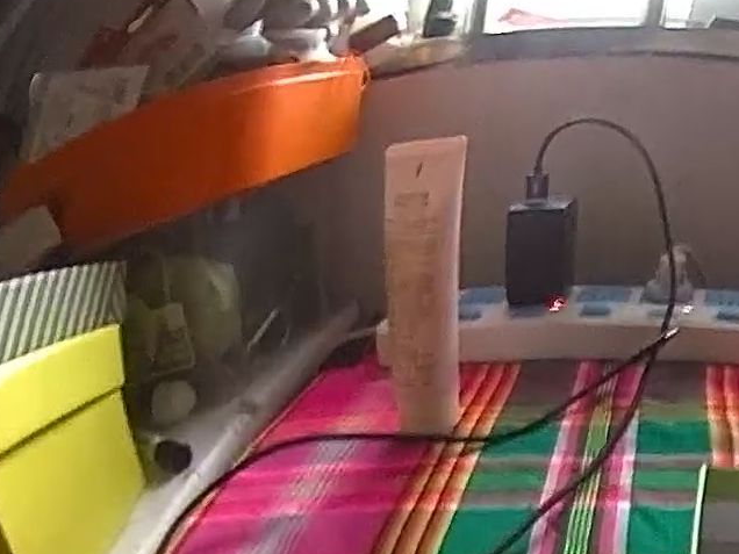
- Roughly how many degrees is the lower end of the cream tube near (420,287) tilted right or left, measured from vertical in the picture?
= left by 1°
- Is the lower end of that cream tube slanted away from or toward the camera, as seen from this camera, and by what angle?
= away from the camera by 11°
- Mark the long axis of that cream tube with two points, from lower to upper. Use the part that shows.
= (425,437) and (429,139)
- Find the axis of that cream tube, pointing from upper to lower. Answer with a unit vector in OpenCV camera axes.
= x=0.09, y=0.98, z=0.15
